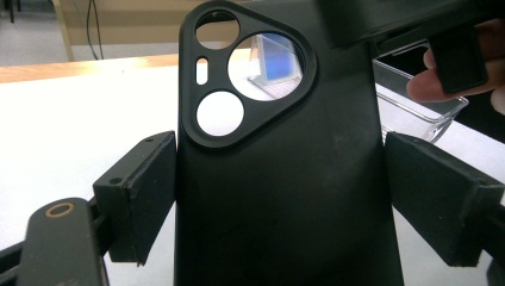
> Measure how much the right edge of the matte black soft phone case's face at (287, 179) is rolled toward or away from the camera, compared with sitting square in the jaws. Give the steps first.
Normal (right, down, forward): (-0.03, -0.15, -0.99)
Line between the fingertips: (1.00, 0.01, 0.00)
Result: Toward by 2°
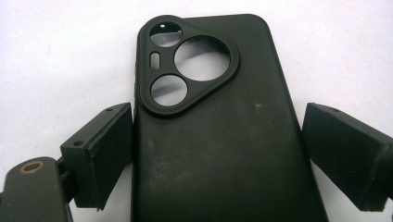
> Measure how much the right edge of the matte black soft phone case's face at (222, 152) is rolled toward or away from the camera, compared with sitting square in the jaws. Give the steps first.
Normal (right, down, forward): (-0.02, -0.39, -0.92)
Line between the fingertips: (1.00, 0.01, 0.00)
Result: Toward by 1°
